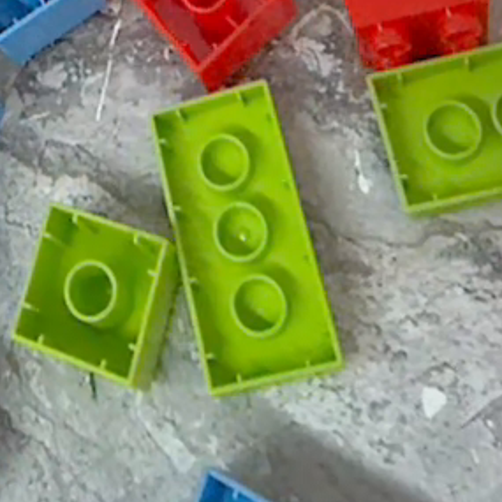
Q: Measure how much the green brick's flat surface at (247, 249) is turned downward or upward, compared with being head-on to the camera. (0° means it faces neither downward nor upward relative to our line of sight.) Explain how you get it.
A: Normal (right, down, forward): x=-0.15, y=-0.13, z=-0.98
Result: Upward by 8 degrees.
